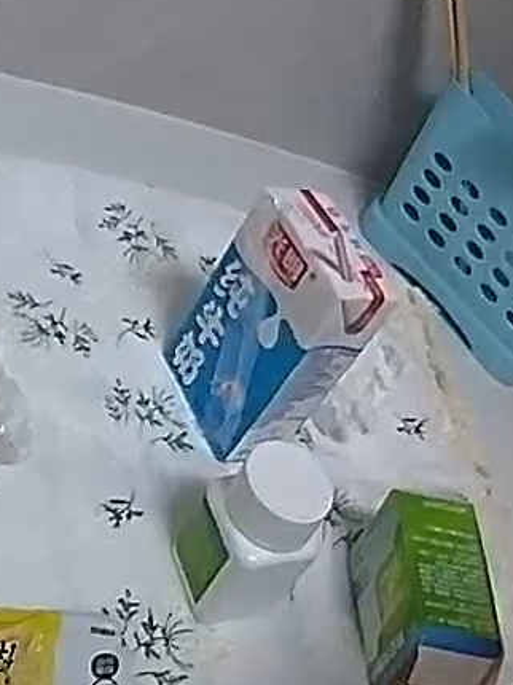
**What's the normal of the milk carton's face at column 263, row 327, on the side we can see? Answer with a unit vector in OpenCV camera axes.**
x=-0.71, y=0.04, z=-0.70

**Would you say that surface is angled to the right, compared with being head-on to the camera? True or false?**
False

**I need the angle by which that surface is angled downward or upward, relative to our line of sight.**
Down by 3 degrees

